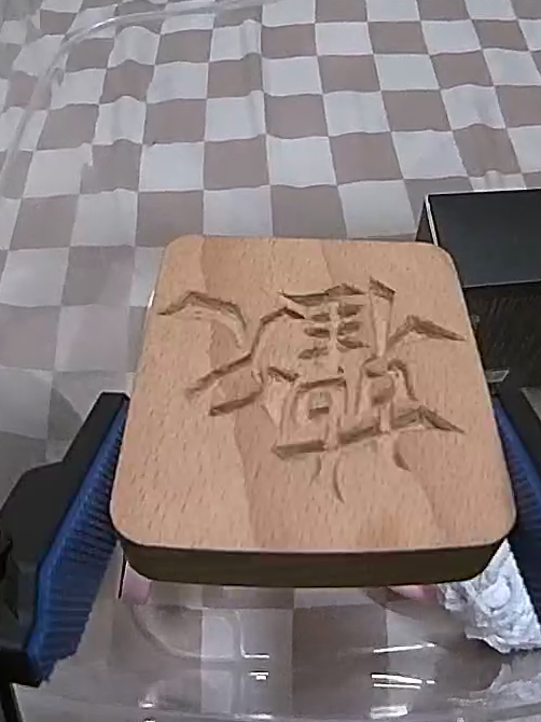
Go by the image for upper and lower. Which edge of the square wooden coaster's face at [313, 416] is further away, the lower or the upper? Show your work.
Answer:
Normal (right, down, forward): [0.00, -0.66, -0.75]
Result: Upper
